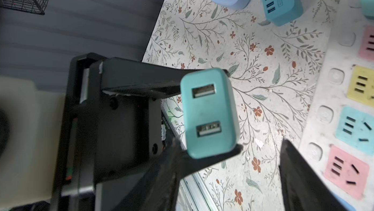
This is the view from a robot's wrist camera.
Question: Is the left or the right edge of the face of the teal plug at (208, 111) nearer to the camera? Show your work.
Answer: Normal (right, down, forward): (-0.30, -0.06, -0.95)
Result: right

